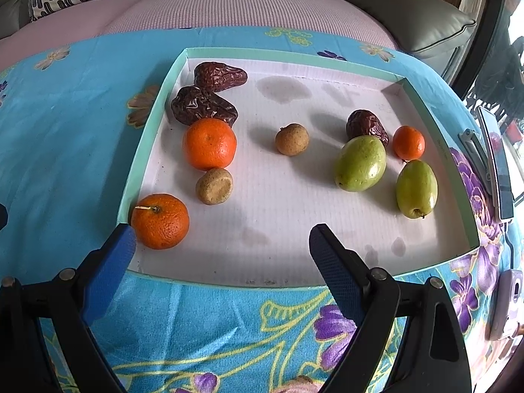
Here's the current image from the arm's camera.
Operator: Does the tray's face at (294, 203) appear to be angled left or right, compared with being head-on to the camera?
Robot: right
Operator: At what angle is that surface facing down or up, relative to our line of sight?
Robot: 25° up
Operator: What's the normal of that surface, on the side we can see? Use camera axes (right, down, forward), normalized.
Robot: (0.13, -0.44, -0.89)
